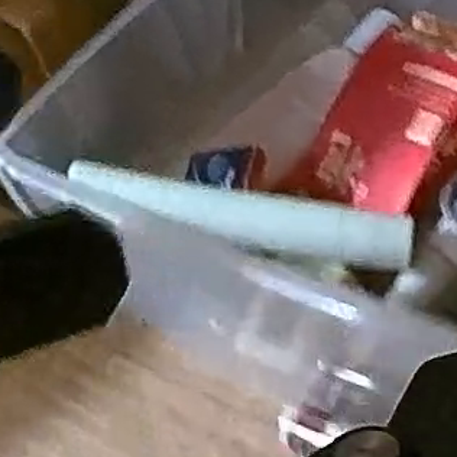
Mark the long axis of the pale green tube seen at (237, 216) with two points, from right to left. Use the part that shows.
(411, 252) and (66, 173)
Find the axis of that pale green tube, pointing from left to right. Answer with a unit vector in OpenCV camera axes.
[0.98, 0.19, -0.07]
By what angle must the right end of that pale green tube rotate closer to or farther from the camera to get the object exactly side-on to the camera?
Turn it farther from the camera by 4°
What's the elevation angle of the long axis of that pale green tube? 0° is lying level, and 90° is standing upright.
31°
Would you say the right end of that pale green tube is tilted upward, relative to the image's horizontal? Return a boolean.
False
